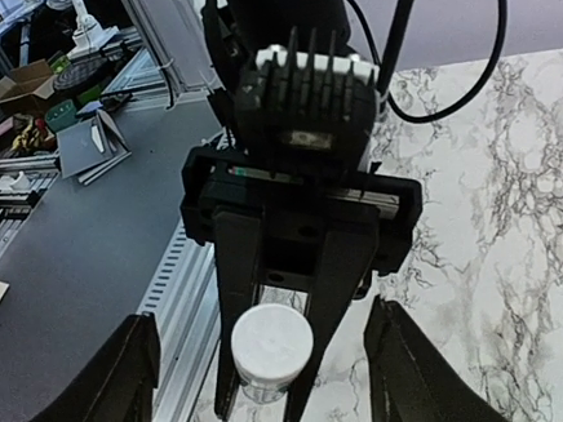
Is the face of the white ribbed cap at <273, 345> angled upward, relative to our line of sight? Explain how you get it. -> Normal (right, down, forward): (0.06, -0.44, -0.89)
Result: Yes.
